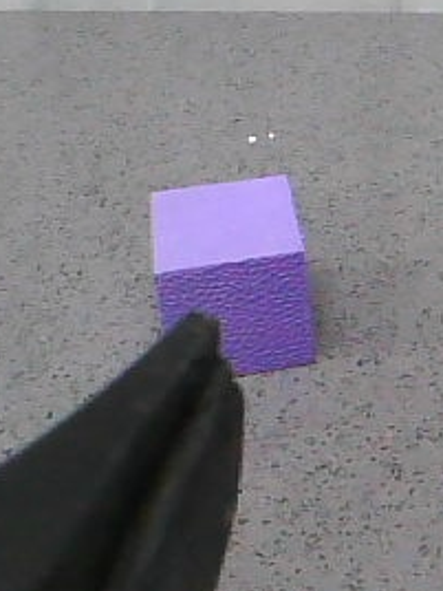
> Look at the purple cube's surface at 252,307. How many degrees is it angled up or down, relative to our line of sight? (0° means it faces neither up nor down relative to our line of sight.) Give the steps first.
Normal (right, down, forward): (0.09, 0.60, -0.80)
Result: Down by 37°
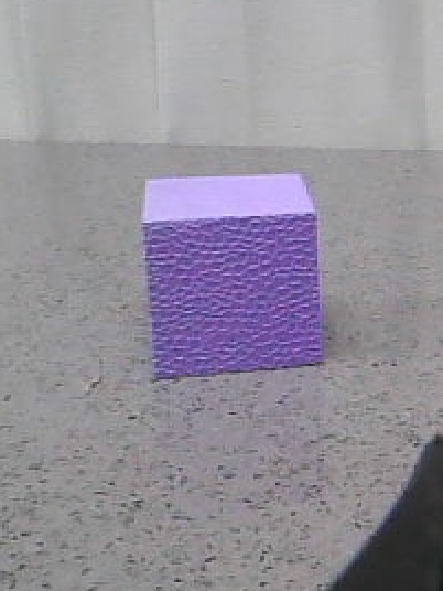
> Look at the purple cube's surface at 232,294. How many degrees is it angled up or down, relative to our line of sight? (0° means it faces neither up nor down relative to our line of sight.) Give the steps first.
Normal (right, down, forward): (0.06, 0.34, -0.94)
Result: Down by 20°
